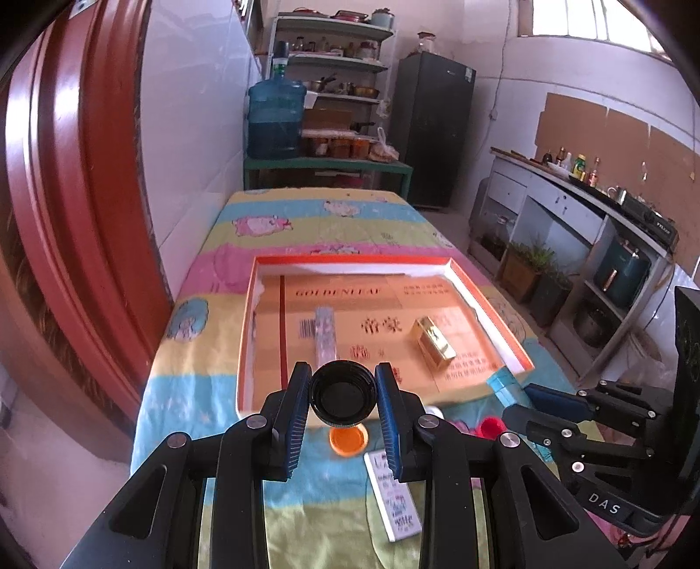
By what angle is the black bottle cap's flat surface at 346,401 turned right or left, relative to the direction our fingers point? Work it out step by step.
Normal (right, down, forward): x=0.05, y=-0.48, z=-0.88
Fingers: x=-0.03, y=-0.21, z=0.98
Result: 2 degrees right
